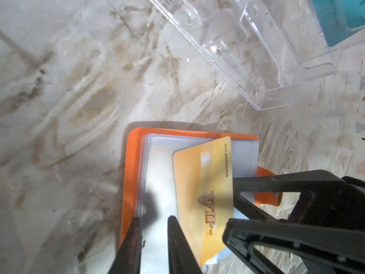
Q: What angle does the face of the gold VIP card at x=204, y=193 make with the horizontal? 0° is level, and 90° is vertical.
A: 10°
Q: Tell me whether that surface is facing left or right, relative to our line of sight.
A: right
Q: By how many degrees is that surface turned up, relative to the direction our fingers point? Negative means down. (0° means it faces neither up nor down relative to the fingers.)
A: 25
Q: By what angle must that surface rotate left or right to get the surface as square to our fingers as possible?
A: turn it 23° left
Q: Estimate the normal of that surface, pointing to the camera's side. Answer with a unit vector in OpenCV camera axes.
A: [0.52, 0.05, -0.85]
